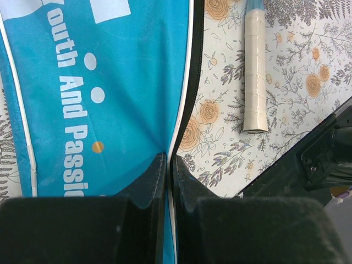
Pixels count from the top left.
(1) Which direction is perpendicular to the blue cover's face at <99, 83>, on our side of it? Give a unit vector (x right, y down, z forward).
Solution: (-0.31, 0.13, -0.94)
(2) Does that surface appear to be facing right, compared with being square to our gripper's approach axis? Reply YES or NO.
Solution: NO
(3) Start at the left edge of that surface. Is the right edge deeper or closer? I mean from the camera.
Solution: Closer
